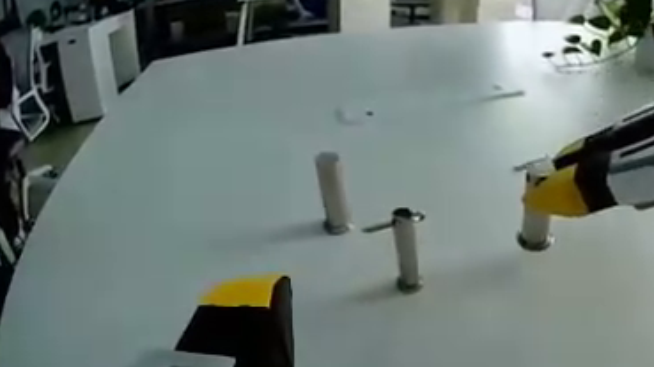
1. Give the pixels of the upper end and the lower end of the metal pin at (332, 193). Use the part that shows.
(326, 152) and (341, 233)
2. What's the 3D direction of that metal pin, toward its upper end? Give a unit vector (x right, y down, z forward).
[-0.14, -0.85, -0.51]
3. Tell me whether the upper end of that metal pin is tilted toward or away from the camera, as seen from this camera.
toward the camera
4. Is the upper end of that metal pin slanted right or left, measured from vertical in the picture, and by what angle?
left by 10°
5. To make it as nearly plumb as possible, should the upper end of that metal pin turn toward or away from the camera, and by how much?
turn it toward the camera by 1°
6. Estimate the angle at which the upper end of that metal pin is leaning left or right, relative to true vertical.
0°
